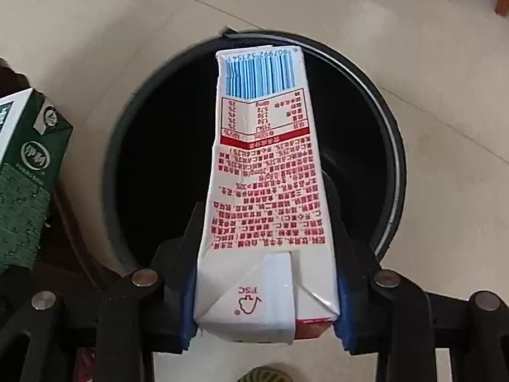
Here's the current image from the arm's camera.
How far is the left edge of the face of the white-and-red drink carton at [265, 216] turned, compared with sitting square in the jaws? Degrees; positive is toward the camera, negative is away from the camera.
-6

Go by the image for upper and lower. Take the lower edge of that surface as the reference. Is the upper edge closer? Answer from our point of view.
No

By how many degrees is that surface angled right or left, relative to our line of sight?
6 degrees left

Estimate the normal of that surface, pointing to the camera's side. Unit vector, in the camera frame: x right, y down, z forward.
(-0.11, -0.54, -0.84)

